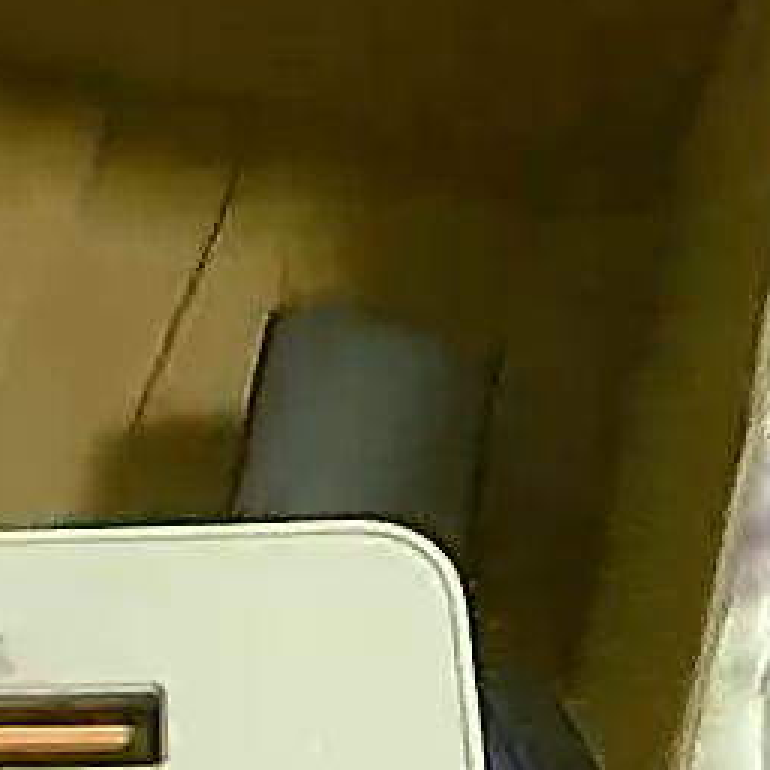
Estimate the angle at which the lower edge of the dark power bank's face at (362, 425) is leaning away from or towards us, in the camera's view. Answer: 32 deg towards us
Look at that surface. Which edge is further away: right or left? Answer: The right edge
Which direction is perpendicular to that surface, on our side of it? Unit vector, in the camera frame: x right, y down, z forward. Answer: [0.19, -0.54, -0.82]
